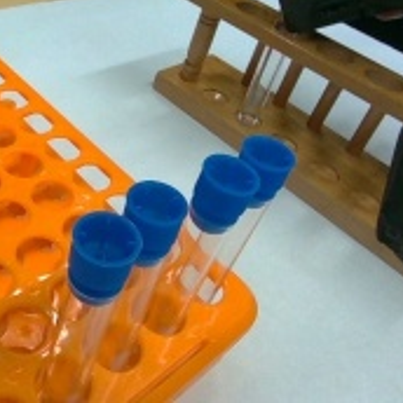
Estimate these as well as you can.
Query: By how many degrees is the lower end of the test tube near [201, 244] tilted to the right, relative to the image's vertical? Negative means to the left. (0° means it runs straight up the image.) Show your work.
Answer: Ends: lower [164, 335]; upper [236, 157]
Result: -22
